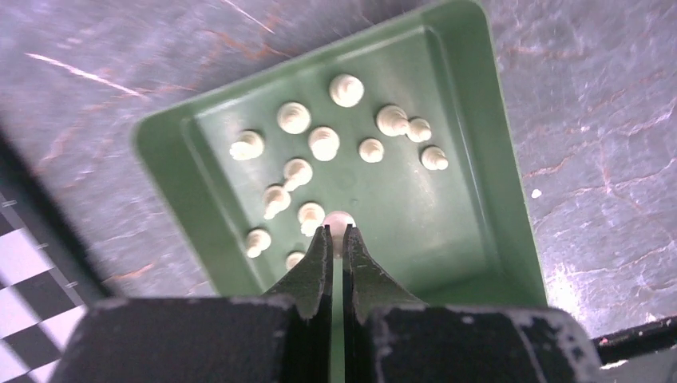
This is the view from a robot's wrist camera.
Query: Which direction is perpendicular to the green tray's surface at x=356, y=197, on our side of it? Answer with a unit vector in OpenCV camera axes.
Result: (0.06, 0.29, -0.95)
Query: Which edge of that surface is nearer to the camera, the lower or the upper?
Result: upper
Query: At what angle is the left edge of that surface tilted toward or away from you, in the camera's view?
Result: 7 deg toward
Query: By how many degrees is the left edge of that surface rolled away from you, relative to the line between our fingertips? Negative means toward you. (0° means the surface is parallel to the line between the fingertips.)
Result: -4
